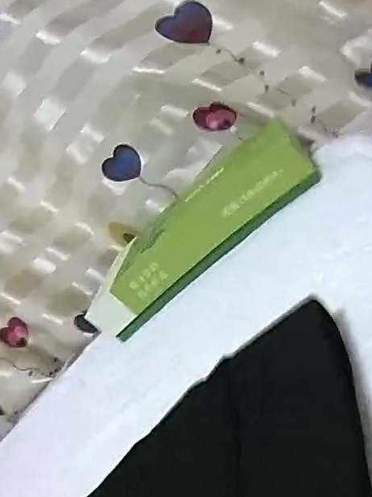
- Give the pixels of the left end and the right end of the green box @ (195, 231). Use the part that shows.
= (102, 332) and (297, 139)
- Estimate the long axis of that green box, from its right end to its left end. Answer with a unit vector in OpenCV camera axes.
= [-0.68, 0.70, 0.21]
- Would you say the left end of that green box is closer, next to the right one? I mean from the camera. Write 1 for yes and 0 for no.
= 0
